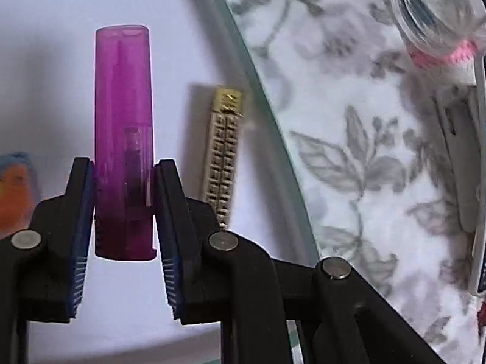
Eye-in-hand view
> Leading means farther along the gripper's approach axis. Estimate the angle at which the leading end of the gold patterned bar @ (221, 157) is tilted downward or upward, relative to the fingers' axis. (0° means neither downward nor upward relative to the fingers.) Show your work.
Ends: upper (227, 87); lower (213, 227)
Axis, lower to upper (right, down, forward): (0.07, -0.98, 0.18)
Fingers: (-0.30, -0.52, 0.80)
Result: 50 degrees upward.
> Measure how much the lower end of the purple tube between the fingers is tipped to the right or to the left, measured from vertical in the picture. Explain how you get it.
Ends: lower (124, 261); upper (123, 25)
Result: 0 degrees.
